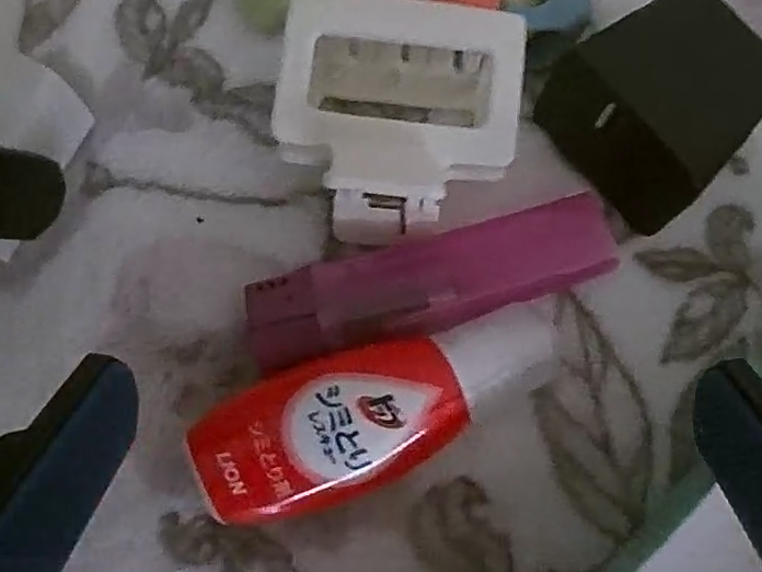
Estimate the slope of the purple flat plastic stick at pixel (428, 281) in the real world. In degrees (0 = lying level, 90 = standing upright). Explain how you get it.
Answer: Ends: right (613, 227); left (240, 329)
Axis, left to right (right, down, forward): [0.96, -0.25, 0.09]
Up: [0.01, -0.23, -0.97]
Result: 1°
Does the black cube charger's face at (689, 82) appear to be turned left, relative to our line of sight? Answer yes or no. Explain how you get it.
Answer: Normal (right, down, forward): [0.09, -0.28, -0.96]
Result: no
